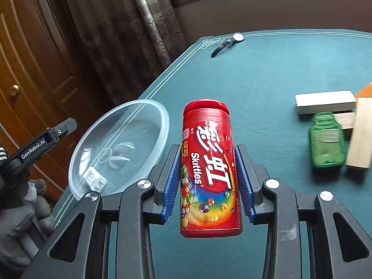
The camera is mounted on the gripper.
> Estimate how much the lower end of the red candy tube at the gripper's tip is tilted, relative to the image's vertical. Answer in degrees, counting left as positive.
-4
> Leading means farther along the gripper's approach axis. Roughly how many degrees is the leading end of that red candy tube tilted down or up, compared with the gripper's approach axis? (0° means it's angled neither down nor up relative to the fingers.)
39 deg up
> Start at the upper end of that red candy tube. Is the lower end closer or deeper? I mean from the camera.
closer
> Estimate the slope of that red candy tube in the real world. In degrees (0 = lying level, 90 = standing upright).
15 deg
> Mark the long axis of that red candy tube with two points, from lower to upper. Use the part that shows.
215,237 and 204,99
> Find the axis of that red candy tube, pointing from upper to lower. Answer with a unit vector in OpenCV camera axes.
(0.00, 0.91, -0.42)
